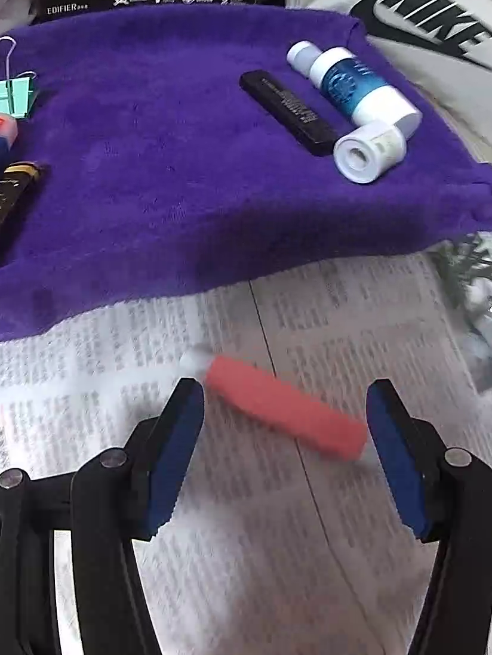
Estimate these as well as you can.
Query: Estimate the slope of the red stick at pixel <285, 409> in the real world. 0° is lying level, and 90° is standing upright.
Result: 1°
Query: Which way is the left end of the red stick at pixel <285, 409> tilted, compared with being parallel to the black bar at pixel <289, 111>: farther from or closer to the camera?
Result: closer
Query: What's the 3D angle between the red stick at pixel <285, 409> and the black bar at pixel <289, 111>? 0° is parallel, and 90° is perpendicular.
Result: 25°
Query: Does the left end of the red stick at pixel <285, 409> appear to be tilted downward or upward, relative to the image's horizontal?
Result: up
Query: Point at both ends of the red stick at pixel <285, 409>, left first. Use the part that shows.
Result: <209, 365> and <363, 448>
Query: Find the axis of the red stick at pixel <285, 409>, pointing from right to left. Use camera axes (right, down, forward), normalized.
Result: [-0.86, -0.51, -0.02]
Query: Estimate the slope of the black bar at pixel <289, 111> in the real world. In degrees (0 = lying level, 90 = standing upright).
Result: 2°
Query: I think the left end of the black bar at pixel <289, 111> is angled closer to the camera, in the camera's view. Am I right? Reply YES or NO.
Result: NO
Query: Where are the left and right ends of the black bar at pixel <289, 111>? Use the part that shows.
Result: <244, 71> and <333, 152>
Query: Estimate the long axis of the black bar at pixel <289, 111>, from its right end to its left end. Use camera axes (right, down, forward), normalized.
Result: [-0.59, -0.79, 0.18]
